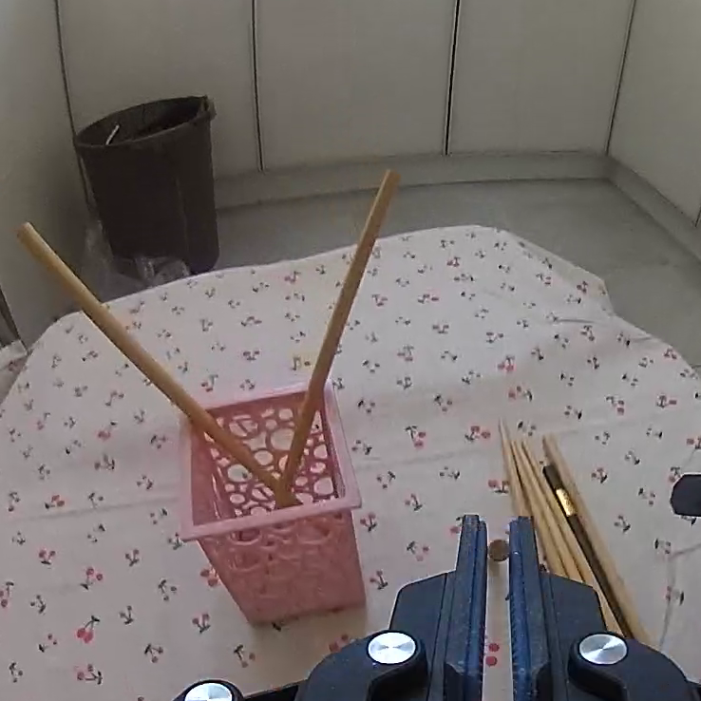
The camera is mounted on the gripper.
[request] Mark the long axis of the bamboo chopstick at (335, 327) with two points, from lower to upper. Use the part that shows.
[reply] (285, 486) and (394, 171)
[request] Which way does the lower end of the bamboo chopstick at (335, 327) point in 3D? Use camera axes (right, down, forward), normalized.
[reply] [-0.32, 0.94, 0.09]
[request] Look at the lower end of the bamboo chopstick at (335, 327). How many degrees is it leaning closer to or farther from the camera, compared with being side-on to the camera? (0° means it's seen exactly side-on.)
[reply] farther by 4 deg
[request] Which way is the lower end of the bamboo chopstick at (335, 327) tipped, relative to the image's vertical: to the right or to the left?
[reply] left
